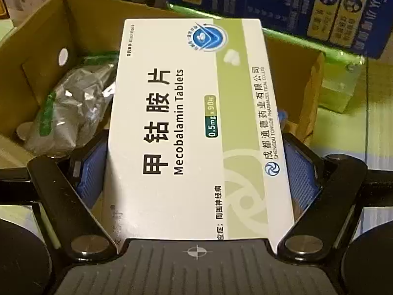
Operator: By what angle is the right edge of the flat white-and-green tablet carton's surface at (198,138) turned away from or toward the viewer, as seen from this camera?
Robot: 0 deg
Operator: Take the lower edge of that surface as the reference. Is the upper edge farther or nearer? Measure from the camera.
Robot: farther
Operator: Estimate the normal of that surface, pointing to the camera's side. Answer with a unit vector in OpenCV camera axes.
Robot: x=0.00, y=-0.44, z=-0.90
